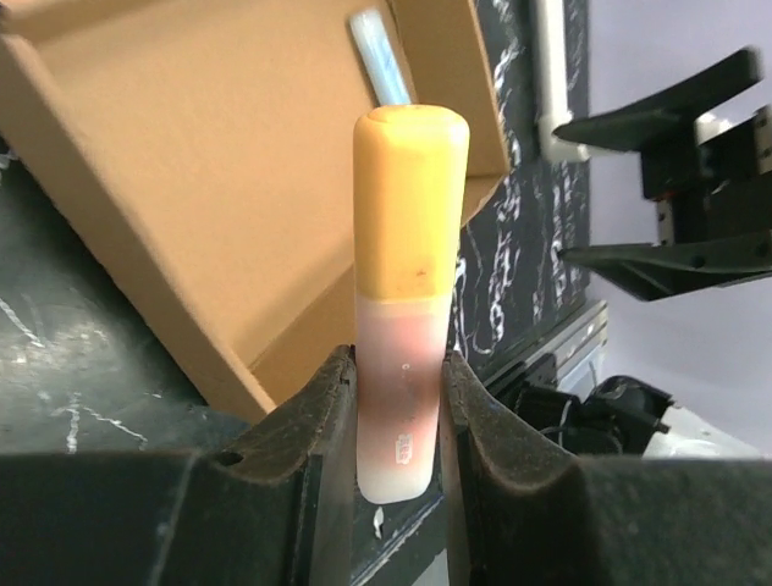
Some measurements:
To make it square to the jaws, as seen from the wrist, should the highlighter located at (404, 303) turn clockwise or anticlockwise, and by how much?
turn it anticlockwise by 3 deg

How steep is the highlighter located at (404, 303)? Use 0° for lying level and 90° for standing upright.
16 deg

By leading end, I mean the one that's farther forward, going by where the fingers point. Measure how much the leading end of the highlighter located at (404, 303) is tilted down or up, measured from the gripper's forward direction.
up by 72 deg

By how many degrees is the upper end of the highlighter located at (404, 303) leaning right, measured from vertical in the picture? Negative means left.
3

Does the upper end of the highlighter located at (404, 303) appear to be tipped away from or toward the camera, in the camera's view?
toward

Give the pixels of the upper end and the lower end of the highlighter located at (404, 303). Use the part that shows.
(416, 104) and (393, 504)

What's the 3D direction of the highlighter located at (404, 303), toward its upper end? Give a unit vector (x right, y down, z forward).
[0.03, -0.85, -0.53]

